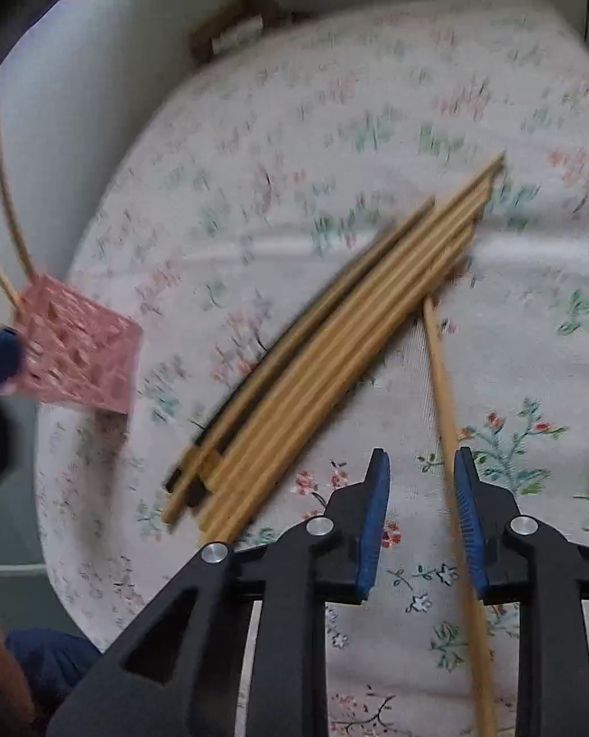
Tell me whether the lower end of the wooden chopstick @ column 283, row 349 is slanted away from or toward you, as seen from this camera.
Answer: Away.
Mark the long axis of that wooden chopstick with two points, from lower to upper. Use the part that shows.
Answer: column 158, row 517 and column 434, row 199
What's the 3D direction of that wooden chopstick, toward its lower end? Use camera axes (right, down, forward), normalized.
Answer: (-0.66, 0.73, 0.18)
